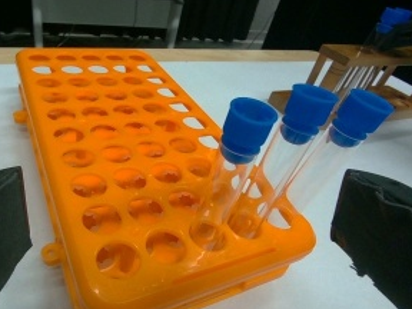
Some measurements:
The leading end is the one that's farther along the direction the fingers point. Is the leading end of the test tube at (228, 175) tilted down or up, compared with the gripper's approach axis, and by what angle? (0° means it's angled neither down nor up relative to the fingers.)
Down by 60°
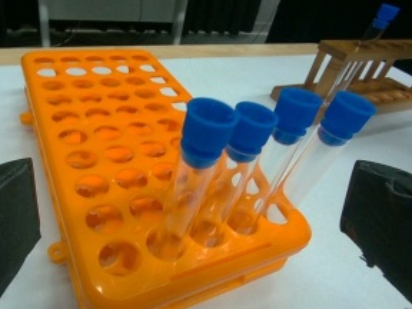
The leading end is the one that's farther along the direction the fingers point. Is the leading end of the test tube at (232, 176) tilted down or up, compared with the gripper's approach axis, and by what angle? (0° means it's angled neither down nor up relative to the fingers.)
Down by 62°
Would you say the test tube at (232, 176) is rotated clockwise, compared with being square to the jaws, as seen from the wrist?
Yes
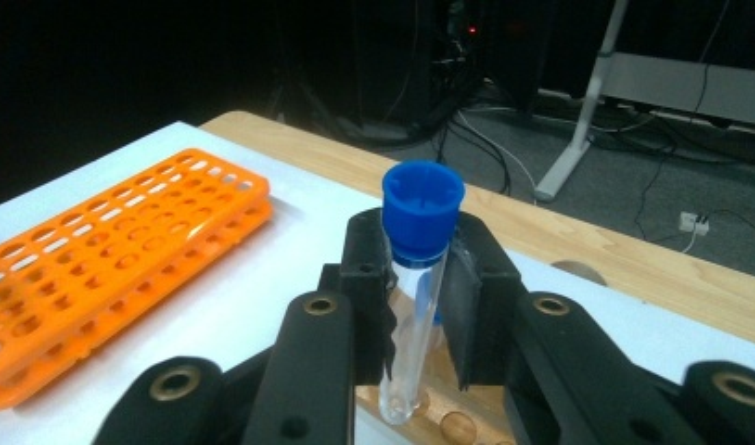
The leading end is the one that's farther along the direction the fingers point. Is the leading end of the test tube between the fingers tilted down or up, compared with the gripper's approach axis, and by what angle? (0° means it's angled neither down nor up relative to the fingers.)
Down by 66°
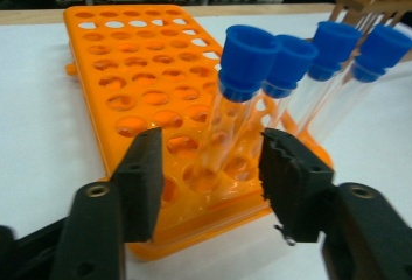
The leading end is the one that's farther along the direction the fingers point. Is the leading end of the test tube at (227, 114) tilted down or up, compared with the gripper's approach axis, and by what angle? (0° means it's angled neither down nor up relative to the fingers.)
Down by 53°
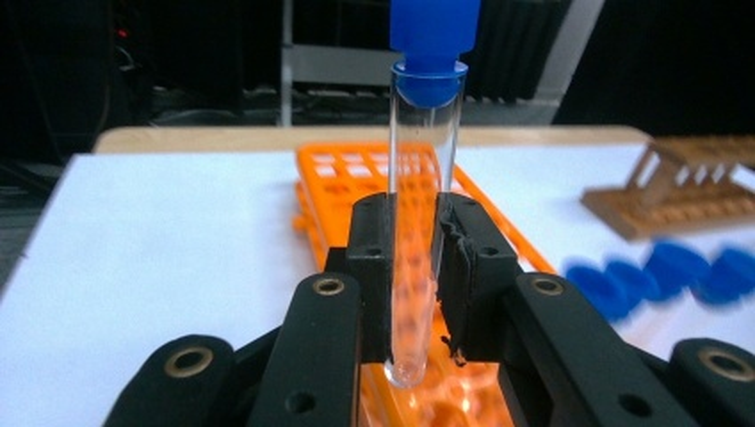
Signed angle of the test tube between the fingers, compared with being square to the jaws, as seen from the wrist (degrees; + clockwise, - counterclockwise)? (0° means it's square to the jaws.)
1
